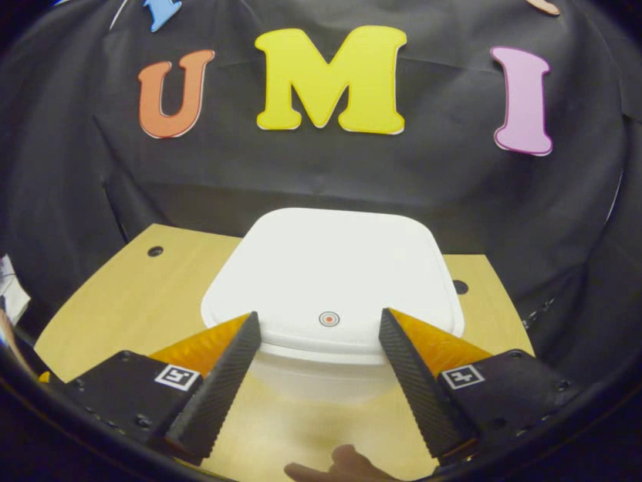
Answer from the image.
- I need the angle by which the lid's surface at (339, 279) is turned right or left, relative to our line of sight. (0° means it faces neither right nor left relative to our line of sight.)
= 5° right.
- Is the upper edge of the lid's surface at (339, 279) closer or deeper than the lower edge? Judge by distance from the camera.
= Deeper.
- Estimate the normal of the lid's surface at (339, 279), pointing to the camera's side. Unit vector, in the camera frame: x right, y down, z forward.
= x=0.02, y=-0.79, z=-0.62
